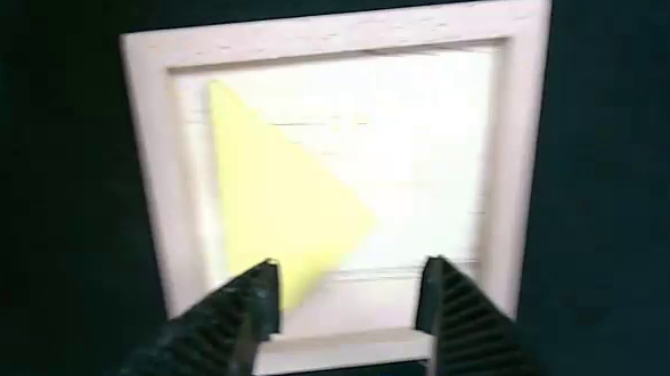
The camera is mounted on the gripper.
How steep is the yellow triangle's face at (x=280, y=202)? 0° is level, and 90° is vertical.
1 deg
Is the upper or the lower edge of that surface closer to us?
the upper edge
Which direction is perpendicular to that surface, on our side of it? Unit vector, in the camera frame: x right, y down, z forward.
[0.17, 0.32, -0.93]
